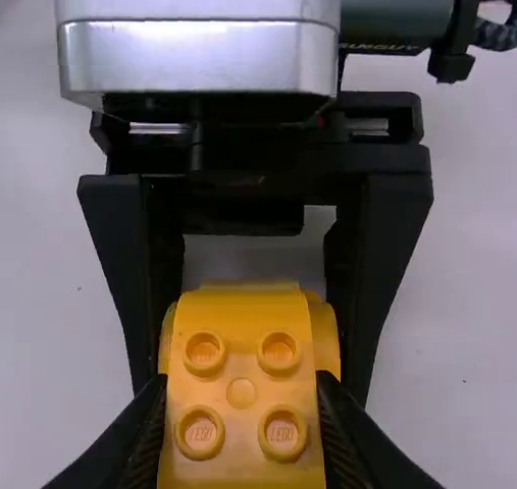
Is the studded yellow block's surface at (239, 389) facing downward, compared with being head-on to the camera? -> no
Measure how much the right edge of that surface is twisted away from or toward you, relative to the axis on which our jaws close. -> 0 deg
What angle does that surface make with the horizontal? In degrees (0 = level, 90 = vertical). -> 3 deg
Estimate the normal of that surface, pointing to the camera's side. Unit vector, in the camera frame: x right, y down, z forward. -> x=0.02, y=-0.57, z=-0.82
